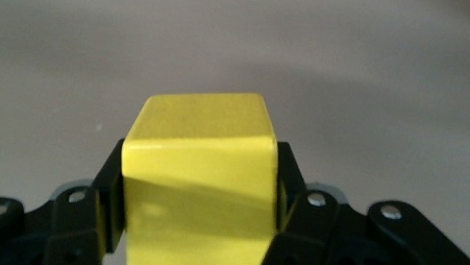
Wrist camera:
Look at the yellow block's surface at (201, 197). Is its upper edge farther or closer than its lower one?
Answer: closer
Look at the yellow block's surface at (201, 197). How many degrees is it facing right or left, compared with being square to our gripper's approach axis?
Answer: right by 3°
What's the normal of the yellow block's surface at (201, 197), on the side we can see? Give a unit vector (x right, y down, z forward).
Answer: x=0.06, y=0.37, z=-0.93
